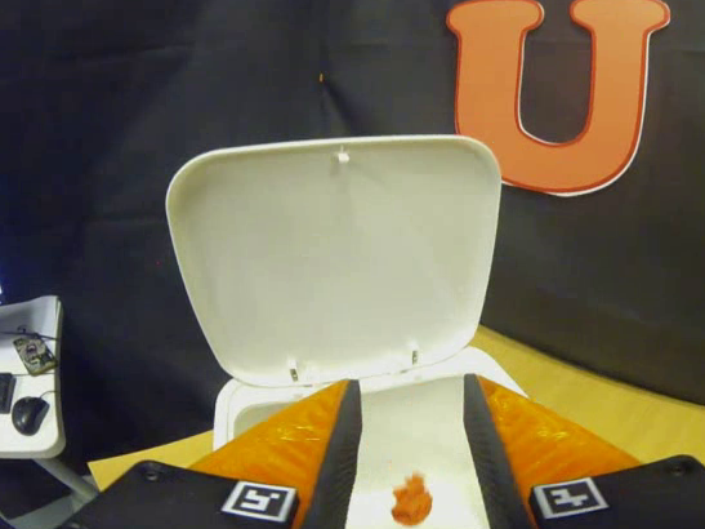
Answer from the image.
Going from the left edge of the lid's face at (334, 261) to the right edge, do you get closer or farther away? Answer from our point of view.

farther away

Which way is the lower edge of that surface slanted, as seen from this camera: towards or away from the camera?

away

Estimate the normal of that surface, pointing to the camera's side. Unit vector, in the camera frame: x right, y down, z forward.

(0.24, 0.55, -0.80)

